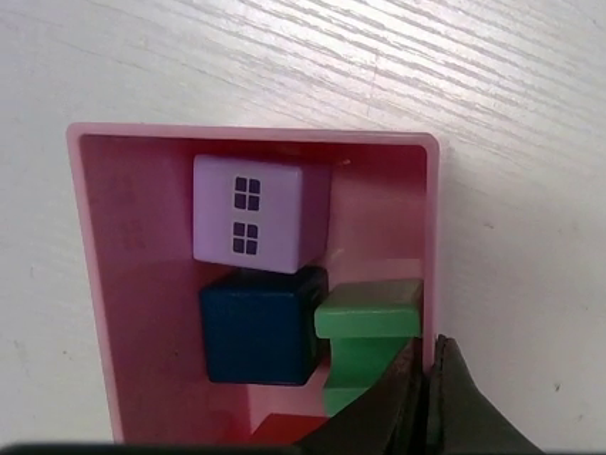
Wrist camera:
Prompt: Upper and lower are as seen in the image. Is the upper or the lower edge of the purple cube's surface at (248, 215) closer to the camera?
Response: Upper.

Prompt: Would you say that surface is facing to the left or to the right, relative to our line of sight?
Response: Left.

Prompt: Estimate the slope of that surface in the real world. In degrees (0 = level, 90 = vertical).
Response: 2°.

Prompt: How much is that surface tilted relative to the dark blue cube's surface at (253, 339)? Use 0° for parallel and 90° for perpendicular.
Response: 1°.

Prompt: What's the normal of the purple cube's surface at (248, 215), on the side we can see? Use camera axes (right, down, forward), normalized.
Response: [-0.16, 0.20, -0.97]

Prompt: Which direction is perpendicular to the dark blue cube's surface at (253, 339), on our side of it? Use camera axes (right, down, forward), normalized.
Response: [-0.18, 0.21, -0.96]

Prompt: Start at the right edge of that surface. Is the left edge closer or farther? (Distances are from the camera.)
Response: Farther.

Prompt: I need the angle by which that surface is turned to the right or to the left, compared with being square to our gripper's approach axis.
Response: Right by 5°.

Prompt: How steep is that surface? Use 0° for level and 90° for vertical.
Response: 3°.

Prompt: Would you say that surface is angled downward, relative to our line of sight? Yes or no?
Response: Yes.

